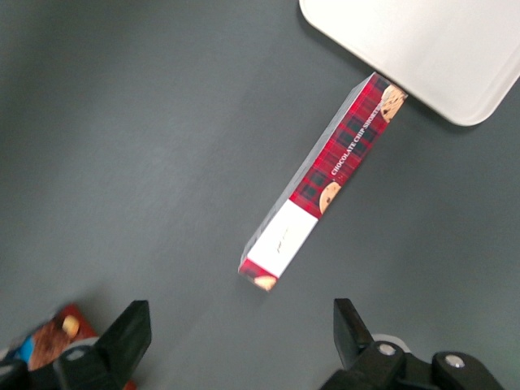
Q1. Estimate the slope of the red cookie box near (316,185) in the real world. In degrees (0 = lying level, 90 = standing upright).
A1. 0 degrees

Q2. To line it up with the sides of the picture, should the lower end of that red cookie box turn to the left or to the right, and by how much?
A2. turn it 34 degrees to the right

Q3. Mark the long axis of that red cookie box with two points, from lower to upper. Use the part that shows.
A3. (250,280) and (387,79)

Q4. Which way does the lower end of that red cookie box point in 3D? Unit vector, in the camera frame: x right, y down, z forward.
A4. [-0.55, 0.83, 0.12]

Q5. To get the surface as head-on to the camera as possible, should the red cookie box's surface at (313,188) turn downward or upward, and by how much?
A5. turn it 8 degrees upward

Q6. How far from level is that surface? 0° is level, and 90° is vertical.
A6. 1 degree

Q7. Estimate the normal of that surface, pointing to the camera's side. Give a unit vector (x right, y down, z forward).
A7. [0.00, 0.16, -0.99]

